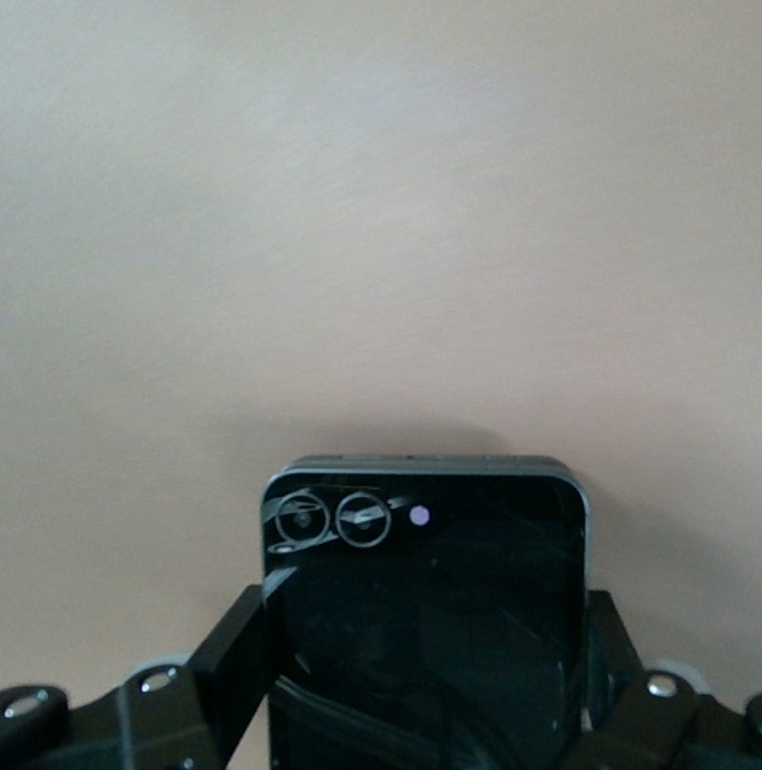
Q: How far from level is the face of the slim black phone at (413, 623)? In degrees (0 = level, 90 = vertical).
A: 2°.
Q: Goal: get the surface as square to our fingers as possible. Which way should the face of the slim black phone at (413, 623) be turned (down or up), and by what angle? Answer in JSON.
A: {"turn": "down", "degrees": 1}
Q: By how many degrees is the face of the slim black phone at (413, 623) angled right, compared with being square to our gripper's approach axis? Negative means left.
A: -2
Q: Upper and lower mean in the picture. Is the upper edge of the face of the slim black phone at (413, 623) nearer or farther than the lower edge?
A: Nearer.
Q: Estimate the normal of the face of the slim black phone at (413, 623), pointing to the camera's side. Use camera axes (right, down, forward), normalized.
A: [-0.17, 0.09, -0.98]
